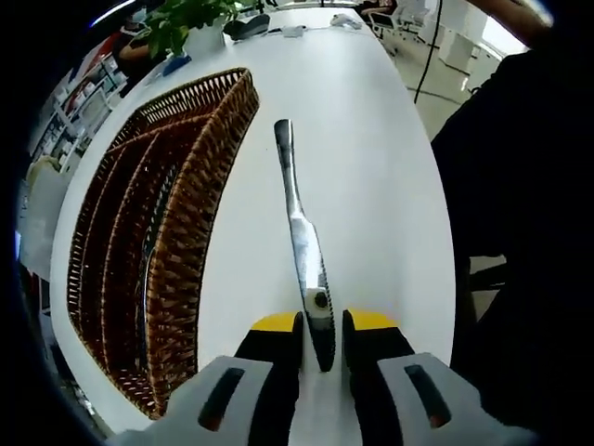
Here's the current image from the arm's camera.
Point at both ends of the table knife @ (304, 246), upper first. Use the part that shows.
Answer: (278, 120) and (333, 370)
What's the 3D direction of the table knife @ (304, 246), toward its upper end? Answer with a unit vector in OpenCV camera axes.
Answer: [-0.18, -0.88, 0.43]
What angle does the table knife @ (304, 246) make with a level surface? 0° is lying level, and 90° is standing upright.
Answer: 2°
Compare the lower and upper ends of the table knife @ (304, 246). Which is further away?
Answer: the upper end
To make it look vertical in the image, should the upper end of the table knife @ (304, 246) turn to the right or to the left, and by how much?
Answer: turn it to the right by 12°
